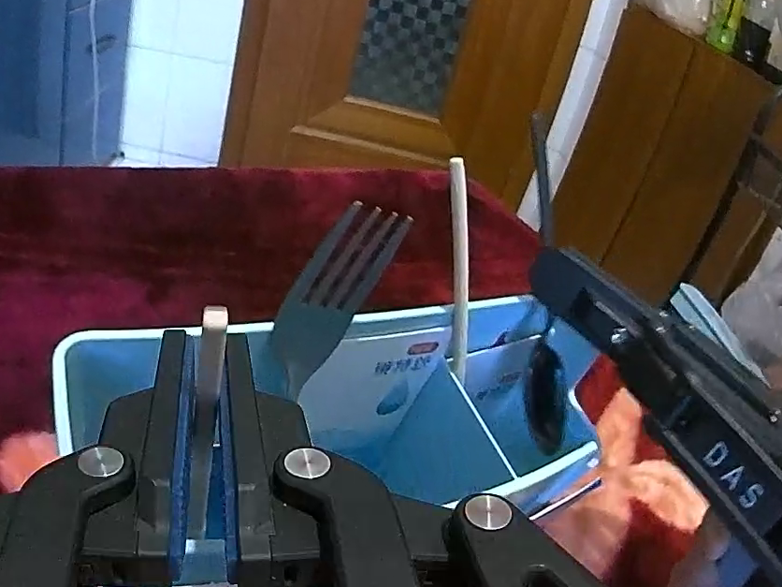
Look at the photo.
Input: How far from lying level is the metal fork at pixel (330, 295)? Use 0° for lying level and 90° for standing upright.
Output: 69°
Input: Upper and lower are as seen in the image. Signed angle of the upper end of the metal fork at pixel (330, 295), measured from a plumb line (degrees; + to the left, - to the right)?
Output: -12
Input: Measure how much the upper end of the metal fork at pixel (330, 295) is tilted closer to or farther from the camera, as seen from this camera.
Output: 21° closer to the camera
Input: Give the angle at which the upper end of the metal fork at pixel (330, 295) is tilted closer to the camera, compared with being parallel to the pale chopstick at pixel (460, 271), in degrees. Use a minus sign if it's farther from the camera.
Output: -11
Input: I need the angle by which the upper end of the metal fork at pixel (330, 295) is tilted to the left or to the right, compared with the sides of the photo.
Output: 31° to the right
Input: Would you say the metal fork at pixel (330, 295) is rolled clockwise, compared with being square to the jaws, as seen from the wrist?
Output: Yes
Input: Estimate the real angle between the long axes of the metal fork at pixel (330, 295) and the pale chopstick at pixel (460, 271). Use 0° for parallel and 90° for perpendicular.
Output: 36°
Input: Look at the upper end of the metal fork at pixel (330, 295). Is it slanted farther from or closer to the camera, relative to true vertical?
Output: Farther from the camera
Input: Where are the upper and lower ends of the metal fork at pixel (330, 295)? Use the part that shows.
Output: (384, 202) and (272, 386)
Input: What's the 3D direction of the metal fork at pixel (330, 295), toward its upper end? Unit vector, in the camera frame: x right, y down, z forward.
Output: [0.51, -0.81, -0.29]
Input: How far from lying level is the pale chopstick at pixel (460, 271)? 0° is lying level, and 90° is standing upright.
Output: 68°
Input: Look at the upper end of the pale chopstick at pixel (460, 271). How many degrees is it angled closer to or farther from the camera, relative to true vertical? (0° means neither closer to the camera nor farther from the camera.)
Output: 2° closer to the camera
